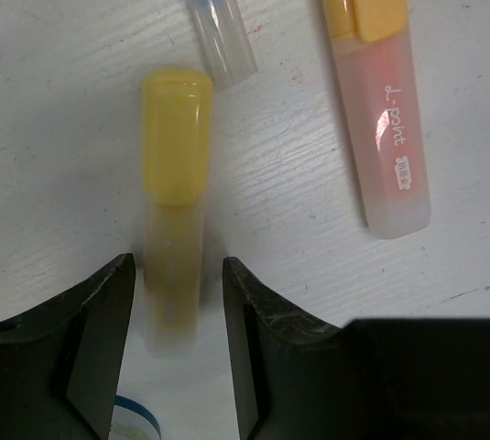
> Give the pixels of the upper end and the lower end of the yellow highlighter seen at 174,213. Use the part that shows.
179,68 and 170,356
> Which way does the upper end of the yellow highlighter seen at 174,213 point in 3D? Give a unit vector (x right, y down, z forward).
x=0.10, y=-0.92, z=-0.38
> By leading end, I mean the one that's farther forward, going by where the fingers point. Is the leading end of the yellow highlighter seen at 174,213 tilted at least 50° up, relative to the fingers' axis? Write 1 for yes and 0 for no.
1
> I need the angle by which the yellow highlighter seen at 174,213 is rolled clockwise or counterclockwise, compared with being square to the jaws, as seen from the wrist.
3° clockwise
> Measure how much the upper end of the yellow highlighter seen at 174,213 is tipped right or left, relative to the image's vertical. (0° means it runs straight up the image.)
2° right
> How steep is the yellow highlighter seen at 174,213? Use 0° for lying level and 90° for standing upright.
2°
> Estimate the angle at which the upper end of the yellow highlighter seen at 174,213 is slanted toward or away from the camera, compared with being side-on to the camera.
26° toward
